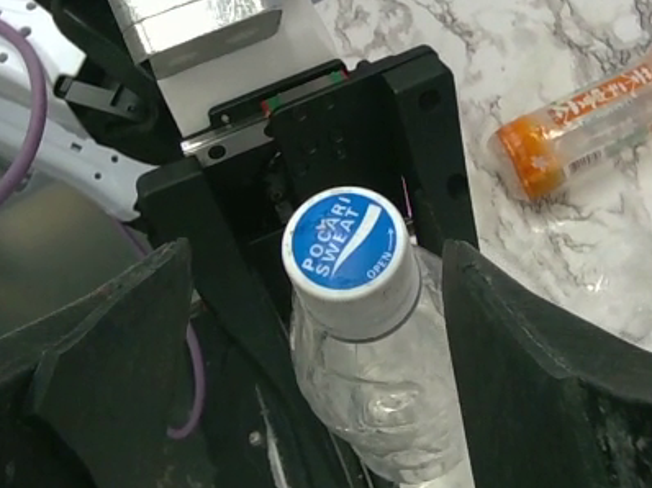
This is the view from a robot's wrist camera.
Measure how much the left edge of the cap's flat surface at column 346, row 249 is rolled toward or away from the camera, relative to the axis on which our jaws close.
10° away
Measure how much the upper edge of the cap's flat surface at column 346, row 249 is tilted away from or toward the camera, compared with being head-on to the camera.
17° away
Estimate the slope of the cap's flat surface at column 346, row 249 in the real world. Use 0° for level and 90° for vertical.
13°
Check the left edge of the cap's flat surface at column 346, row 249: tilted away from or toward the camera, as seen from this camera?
Away
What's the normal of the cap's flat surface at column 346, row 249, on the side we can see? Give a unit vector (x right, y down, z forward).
(-0.21, -0.30, -0.93)
